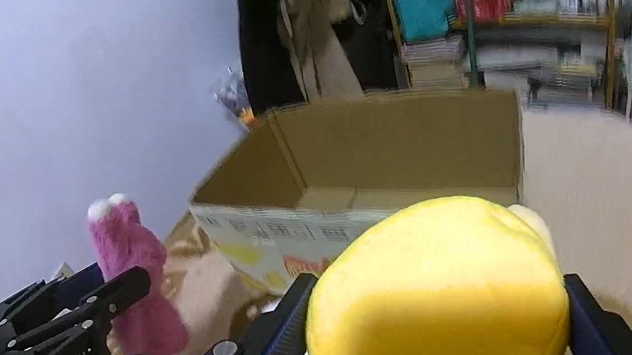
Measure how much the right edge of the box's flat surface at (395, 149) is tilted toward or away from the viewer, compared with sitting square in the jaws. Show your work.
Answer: Normal (right, down, forward): [-0.42, 0.63, -0.65]
Line between the fingertips: [0.94, 0.00, -0.34]
Result: 10 degrees toward
